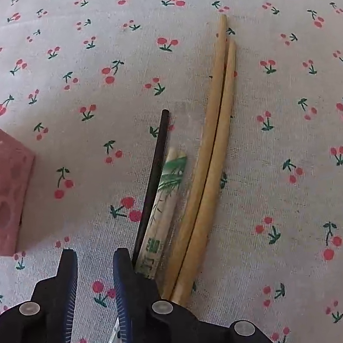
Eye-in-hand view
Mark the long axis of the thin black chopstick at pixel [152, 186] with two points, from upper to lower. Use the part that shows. [167, 109] and [134, 262]
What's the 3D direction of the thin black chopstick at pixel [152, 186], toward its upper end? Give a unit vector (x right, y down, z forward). (0.19, -0.94, 0.27)
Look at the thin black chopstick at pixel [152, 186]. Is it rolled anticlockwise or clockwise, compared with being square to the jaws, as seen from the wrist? clockwise
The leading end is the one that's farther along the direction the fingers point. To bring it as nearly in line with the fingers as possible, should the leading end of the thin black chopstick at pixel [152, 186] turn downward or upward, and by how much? turn it 66° down
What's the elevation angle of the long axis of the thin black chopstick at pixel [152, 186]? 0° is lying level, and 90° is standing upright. 1°
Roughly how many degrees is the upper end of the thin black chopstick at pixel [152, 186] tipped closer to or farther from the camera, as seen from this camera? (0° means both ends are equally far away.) 13° farther
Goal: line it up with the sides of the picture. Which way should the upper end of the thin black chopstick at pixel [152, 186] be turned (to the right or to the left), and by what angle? turn it 12° left
